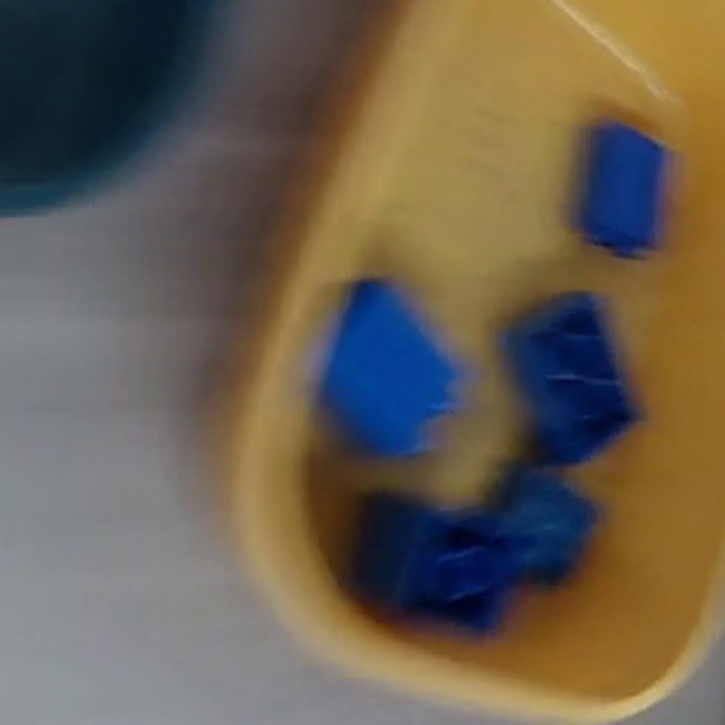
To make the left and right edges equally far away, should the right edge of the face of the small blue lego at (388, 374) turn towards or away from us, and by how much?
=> Turn it 30 degrees towards us.
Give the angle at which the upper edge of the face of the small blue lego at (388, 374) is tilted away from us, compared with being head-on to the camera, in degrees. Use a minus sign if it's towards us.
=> 0
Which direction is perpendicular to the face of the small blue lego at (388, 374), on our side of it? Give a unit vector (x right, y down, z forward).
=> x=0.47, y=-0.01, z=-0.88
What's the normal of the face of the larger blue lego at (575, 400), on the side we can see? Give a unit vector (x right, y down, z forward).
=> x=0.23, y=0.05, z=-0.97
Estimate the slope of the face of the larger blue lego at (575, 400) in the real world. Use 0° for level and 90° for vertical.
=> 18 degrees.
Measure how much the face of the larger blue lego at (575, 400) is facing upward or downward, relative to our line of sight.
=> 6 degrees down.
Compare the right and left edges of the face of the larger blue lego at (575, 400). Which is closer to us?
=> Left.
